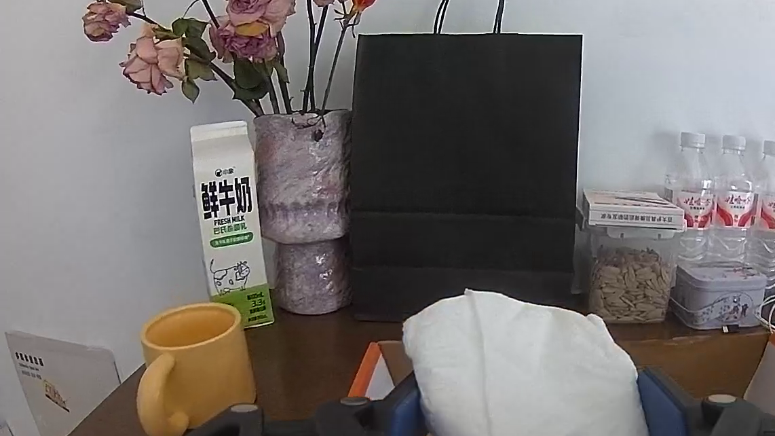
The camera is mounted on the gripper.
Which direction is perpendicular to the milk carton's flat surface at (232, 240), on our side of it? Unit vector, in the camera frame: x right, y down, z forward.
(0.42, 0.16, -0.89)
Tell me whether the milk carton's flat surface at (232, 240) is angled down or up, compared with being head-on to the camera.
down
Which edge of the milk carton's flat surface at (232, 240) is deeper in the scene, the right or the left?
the right edge
